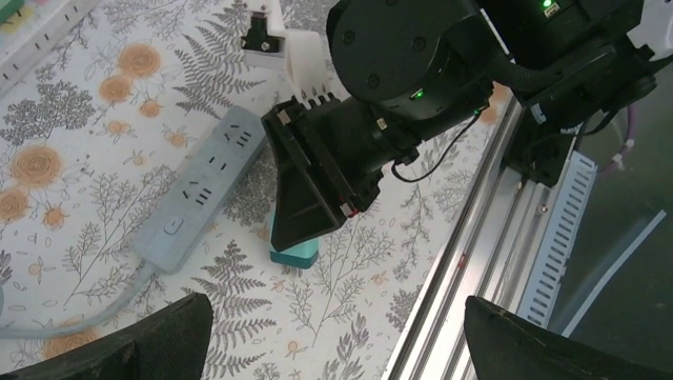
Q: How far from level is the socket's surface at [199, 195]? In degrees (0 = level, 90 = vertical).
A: 0 degrees
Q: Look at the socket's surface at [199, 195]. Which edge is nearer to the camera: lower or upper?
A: the lower edge
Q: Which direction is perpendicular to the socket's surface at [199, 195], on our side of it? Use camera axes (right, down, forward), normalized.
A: (0.21, -0.38, -0.90)
